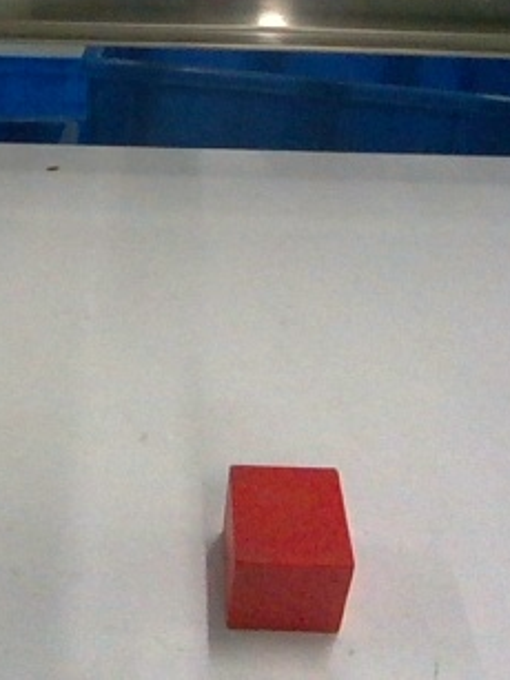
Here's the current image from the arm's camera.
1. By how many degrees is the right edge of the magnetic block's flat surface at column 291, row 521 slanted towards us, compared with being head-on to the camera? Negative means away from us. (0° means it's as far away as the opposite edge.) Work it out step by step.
Normal (right, down, forward): x=0.03, y=-0.76, z=-0.65
Result: -5
